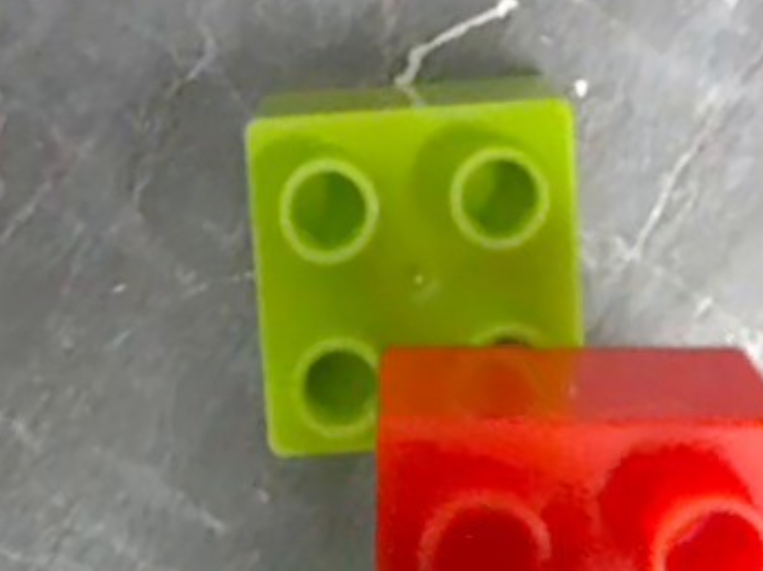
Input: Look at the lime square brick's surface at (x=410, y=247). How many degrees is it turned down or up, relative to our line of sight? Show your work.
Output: Normal (right, down, forward): (-0.07, 0.28, -0.96)
Result: down by 15 degrees
